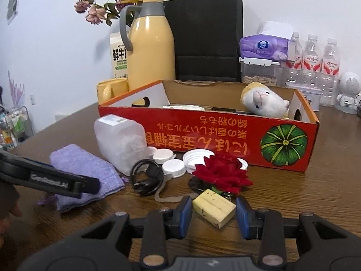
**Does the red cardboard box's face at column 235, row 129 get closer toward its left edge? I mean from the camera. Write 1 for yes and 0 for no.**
0

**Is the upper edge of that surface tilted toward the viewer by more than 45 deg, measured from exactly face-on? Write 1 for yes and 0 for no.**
0

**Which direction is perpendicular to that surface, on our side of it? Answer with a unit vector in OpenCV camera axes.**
(-0.38, 0.44, -0.81)

